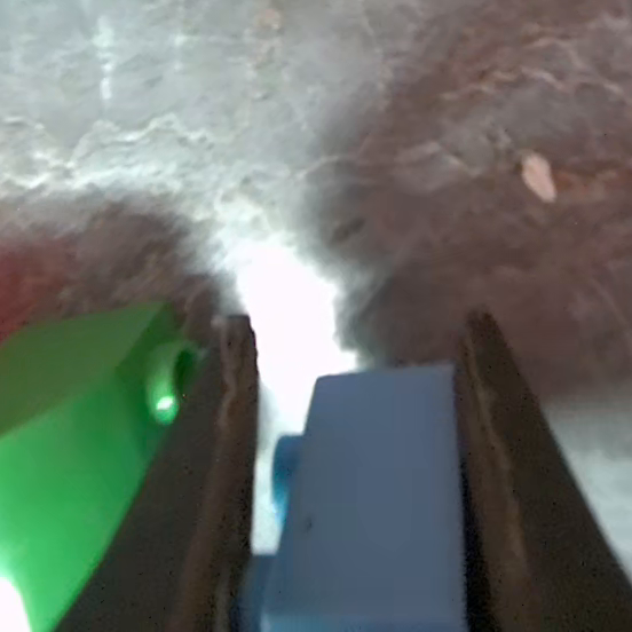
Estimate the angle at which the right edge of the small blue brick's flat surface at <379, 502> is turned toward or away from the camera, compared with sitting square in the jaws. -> 5 degrees toward the camera.
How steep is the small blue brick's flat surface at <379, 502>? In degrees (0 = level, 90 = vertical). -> 89 degrees.
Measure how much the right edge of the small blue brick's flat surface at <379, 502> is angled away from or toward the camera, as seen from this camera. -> 6 degrees toward the camera.
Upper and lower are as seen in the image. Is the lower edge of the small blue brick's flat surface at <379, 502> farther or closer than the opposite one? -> Closer.
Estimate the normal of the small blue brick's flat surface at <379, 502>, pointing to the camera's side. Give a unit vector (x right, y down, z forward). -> [-0.10, -0.84, -0.53]
